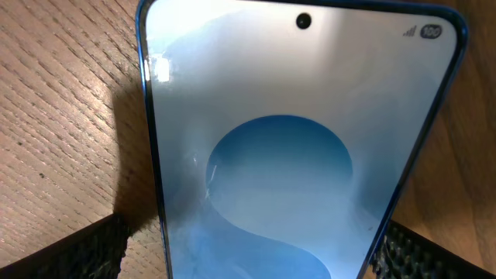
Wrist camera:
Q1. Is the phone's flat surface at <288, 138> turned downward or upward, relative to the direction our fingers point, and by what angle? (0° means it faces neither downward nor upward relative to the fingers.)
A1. 1° downward

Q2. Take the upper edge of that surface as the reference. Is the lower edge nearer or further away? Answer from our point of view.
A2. further away

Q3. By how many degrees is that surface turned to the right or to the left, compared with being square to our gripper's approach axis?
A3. 1° to the left

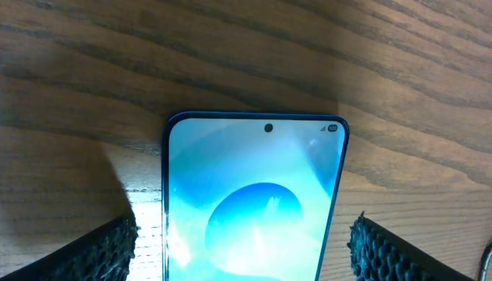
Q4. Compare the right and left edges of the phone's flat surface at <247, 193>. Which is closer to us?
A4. the left edge

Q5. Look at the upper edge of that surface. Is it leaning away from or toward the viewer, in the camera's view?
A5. toward the viewer

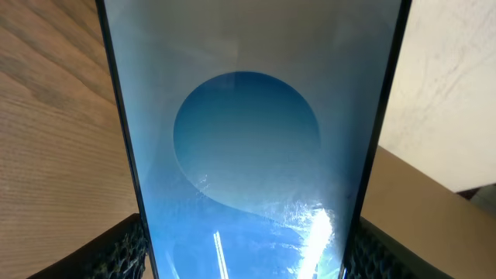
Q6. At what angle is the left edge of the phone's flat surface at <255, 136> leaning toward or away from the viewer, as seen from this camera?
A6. 4° away from the viewer

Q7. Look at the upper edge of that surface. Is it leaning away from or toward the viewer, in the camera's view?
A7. toward the viewer

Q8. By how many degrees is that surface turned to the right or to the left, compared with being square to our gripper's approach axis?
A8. 5° to the left

